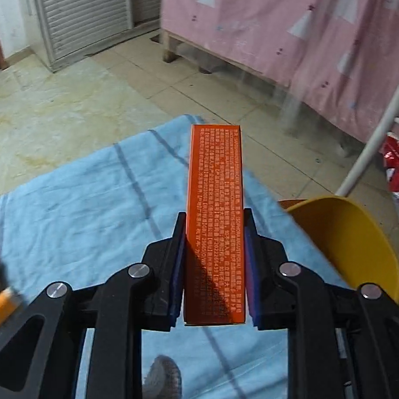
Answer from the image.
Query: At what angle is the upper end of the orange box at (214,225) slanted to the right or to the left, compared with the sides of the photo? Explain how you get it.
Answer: Ends: upper (215,124); lower (213,325)
Result: 0°
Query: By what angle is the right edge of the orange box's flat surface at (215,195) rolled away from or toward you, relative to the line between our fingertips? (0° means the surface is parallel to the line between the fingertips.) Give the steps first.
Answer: Normal (right, down, forward): [-0.05, -0.35, -0.93]
Line between the fingertips: [1.00, 0.01, -0.04]
Result: 1° toward
